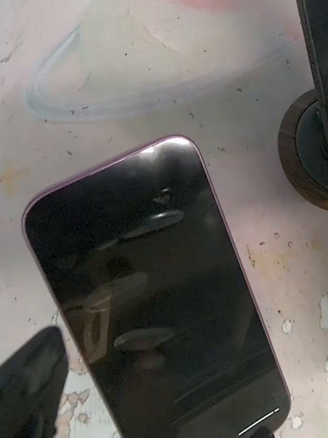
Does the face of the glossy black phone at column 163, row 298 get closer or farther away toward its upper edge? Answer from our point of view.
closer
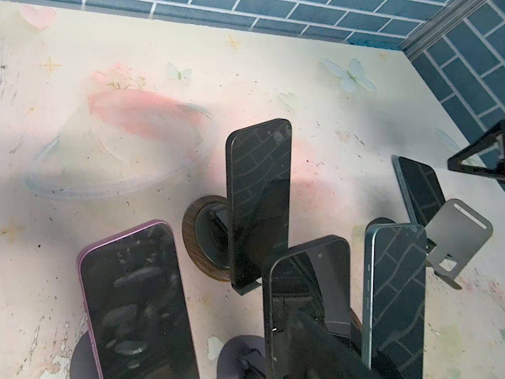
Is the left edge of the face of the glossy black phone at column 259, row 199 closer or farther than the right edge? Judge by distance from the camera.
closer
